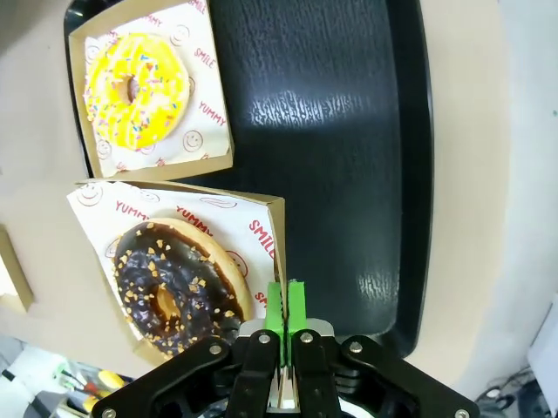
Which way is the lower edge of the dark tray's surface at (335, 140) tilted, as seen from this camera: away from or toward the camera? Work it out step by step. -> Normal (right, down, forward): [-0.17, 0.36, -0.92]
Result: Away from the camera.
